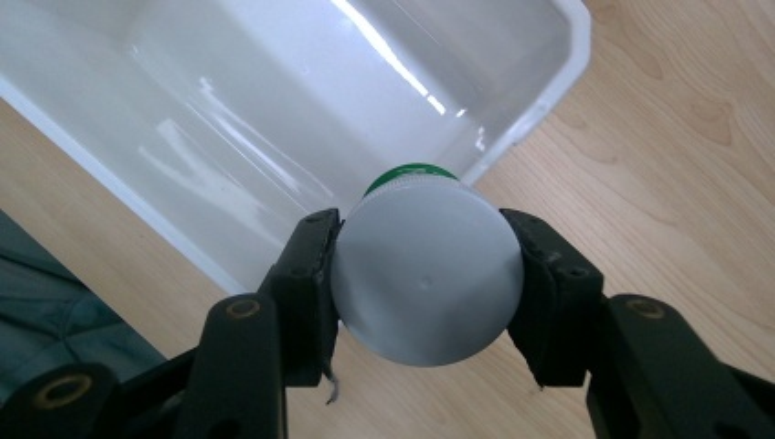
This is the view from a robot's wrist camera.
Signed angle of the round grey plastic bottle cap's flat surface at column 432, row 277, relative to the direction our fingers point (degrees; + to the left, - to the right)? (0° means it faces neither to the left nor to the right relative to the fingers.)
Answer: 2
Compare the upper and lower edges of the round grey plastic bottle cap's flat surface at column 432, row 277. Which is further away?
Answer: lower
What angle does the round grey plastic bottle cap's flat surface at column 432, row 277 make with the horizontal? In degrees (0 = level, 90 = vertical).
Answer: 3°
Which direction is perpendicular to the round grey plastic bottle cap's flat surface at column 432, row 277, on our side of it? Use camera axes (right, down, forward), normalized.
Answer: x=-0.02, y=0.13, z=-0.99
